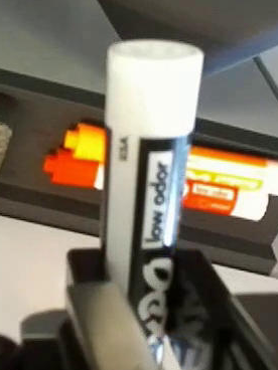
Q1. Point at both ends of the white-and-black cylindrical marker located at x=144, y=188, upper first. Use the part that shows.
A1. x=152, y=40 and x=135, y=334

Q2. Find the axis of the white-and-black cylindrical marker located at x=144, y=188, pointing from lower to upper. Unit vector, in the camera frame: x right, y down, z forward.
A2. (0.05, -0.91, -0.40)

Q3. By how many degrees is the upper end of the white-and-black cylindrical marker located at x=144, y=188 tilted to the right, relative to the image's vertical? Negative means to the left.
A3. 3

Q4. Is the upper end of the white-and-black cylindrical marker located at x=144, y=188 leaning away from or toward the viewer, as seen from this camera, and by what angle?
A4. 25 deg toward the viewer

